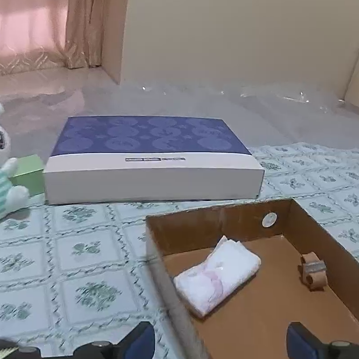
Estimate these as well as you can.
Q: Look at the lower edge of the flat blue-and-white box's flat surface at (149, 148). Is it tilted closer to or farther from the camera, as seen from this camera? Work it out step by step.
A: Normal (right, down, forward): (0.09, -0.88, -0.47)
Result: closer to the camera
